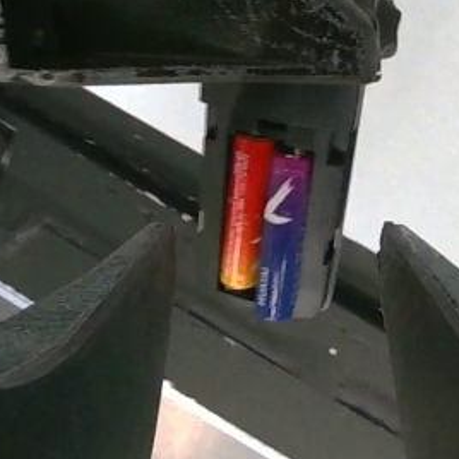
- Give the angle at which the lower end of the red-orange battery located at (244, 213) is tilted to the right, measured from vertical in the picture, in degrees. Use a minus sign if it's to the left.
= -7
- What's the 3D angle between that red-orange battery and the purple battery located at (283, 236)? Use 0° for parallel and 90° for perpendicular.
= 2 deg
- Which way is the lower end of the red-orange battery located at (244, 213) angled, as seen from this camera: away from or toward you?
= away from me
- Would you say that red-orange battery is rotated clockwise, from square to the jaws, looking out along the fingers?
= yes
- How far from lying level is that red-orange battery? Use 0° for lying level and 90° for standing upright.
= 7 deg
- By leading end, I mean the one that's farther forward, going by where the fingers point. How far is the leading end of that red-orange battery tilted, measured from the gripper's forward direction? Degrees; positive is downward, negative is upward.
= -60
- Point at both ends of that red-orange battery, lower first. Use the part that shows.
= (234, 290) and (253, 136)
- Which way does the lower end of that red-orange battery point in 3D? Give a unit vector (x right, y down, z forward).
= x=-0.10, y=0.88, z=0.46
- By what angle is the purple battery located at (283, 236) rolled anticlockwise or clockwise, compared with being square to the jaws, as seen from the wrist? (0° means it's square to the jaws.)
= 8 deg clockwise
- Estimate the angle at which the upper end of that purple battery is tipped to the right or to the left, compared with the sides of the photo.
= 7 deg to the right
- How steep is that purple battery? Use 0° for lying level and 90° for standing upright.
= 6 deg
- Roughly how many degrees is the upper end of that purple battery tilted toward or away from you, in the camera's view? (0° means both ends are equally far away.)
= 27 deg toward me
